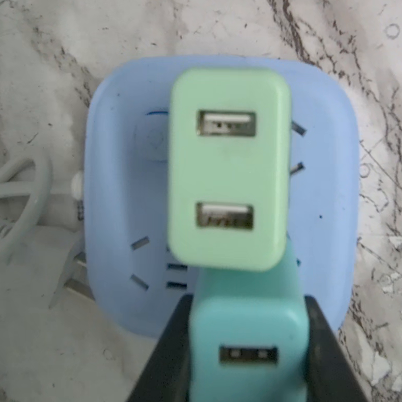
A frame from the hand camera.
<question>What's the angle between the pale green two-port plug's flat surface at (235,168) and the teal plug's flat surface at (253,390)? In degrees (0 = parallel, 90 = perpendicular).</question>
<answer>5 degrees</answer>
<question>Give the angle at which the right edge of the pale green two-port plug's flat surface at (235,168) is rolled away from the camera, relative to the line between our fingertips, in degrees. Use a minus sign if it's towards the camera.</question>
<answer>-8</answer>
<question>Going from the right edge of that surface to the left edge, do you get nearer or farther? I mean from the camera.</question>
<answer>Farther</answer>
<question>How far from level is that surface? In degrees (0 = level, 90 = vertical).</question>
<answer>0 degrees</answer>
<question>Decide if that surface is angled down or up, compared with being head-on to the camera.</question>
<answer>Down</answer>
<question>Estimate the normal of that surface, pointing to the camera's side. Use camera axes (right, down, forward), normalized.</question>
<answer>(-0.24, 0.28, -0.93)</answer>
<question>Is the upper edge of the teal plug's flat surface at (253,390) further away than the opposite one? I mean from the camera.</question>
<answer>No</answer>
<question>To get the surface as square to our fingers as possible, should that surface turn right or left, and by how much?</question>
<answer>Turn it right by 3 degrees</answer>
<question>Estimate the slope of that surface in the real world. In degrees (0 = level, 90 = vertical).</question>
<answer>5 degrees</answer>
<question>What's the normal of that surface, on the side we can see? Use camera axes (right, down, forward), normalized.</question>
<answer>(-0.15, 0.30, -0.94)</answer>
